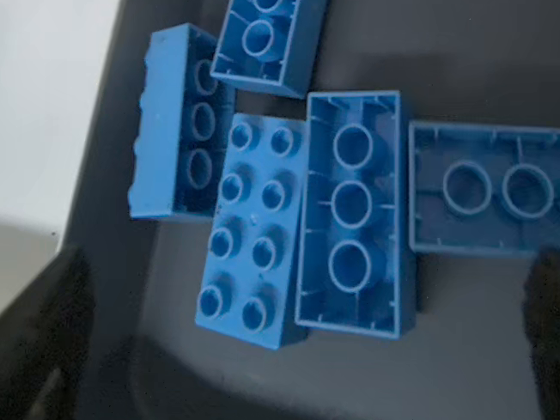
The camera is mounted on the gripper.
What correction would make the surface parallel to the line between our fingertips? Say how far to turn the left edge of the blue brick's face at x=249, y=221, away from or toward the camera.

Turn it 28° toward the camera.

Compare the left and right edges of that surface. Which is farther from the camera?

Left.

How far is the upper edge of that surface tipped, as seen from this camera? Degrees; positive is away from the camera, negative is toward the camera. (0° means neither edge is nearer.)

4

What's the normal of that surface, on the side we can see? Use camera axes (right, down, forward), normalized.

[-0.51, -0.07, -0.86]

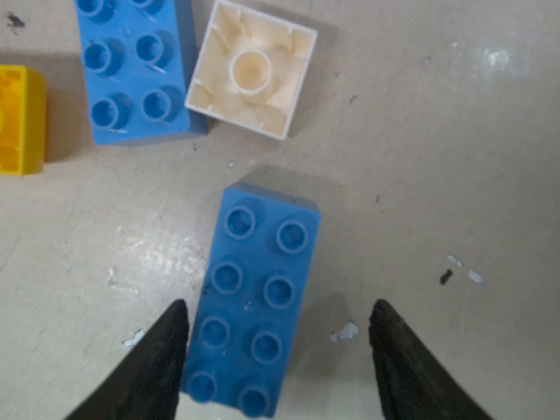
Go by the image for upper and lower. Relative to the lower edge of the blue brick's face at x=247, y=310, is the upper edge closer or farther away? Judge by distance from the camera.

Closer.

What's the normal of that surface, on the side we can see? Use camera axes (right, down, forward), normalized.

[-0.01, 0.09, -1.00]

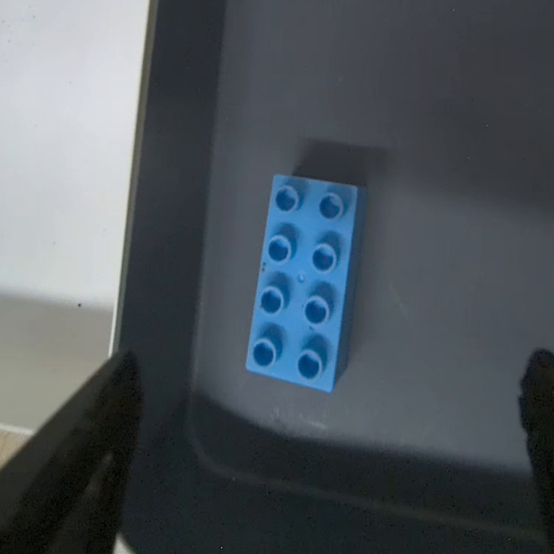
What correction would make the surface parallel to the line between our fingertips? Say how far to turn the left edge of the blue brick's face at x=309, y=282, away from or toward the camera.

Turn it 15° toward the camera.

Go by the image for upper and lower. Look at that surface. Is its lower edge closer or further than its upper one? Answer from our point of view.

Further.

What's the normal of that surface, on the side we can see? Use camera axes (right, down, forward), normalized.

[-0.36, 0.12, -0.93]

